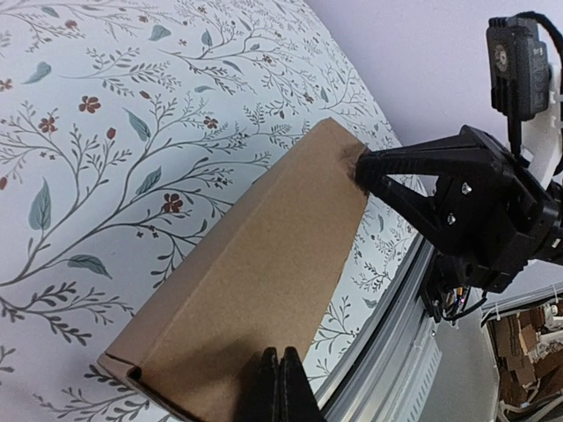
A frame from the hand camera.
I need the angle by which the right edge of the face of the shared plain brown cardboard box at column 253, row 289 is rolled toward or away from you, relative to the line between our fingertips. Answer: 34 deg away
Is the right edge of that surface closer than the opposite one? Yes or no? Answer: no
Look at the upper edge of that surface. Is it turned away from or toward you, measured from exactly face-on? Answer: away
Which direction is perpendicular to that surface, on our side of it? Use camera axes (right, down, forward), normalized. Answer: [0.57, -0.39, -0.72]
